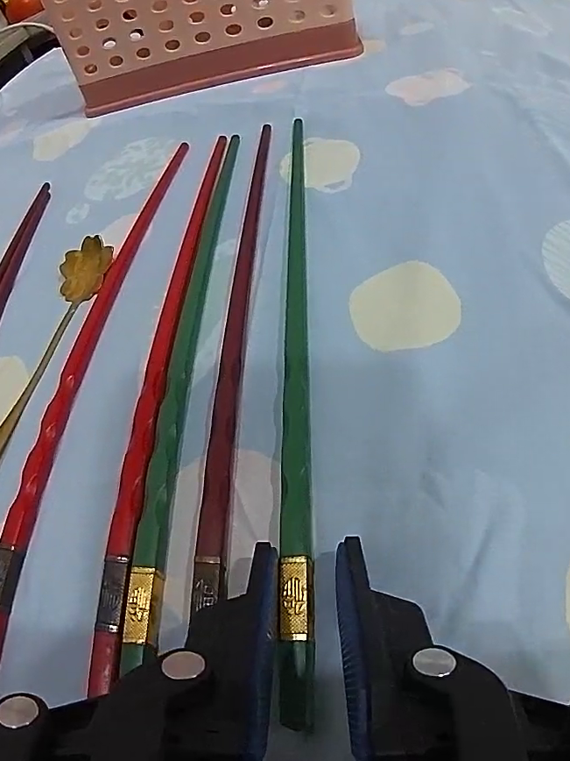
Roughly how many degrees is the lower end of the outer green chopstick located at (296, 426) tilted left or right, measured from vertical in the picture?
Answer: 0 degrees
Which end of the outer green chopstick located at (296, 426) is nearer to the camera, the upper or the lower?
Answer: lower
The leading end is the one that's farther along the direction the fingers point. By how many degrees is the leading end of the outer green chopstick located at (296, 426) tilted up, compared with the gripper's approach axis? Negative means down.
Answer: 44
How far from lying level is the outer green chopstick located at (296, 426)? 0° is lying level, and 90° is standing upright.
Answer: 0 degrees
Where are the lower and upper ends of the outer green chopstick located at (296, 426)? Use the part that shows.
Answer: (297, 733) and (298, 119)
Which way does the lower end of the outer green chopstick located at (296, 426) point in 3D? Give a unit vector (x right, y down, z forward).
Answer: [-0.01, 0.81, -0.58]
